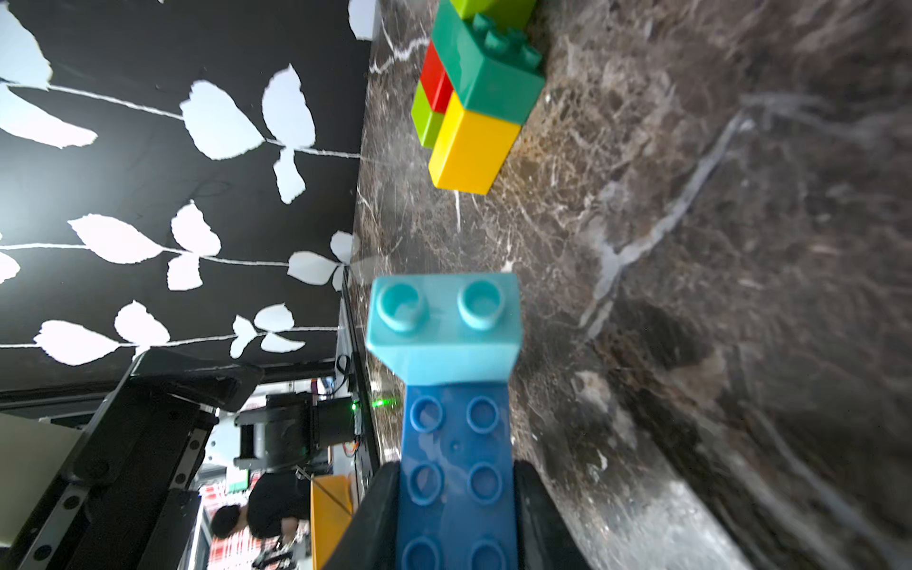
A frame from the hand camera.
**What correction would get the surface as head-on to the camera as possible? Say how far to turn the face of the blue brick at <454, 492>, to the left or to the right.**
turn it right by 5°

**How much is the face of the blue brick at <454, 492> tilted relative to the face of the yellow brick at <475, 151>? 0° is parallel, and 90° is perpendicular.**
89°

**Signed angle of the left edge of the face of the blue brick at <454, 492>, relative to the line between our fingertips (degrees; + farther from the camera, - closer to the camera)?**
5

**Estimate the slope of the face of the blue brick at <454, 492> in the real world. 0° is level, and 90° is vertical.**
63°

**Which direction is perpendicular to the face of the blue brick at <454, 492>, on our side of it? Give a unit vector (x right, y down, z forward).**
x=-0.08, y=-0.53, z=-0.85

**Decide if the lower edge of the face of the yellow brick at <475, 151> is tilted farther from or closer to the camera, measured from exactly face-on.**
farther

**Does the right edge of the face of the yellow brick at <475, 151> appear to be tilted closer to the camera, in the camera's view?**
no

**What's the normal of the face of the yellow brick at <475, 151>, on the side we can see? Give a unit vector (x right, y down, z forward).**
x=0.25, y=0.82, z=-0.52

